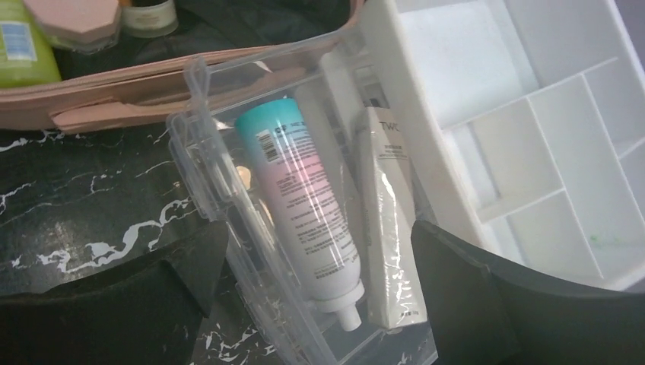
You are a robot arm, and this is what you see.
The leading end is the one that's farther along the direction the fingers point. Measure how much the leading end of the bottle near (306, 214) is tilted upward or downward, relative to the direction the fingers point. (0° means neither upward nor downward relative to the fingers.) 42° upward
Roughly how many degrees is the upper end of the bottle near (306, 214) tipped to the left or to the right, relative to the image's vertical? 21° to the left
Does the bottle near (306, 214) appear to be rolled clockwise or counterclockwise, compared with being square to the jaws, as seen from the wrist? counterclockwise
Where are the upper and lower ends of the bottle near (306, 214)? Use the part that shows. (264, 103) and (351, 330)
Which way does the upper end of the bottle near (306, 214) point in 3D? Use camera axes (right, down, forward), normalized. (-0.36, -0.93, -0.03)
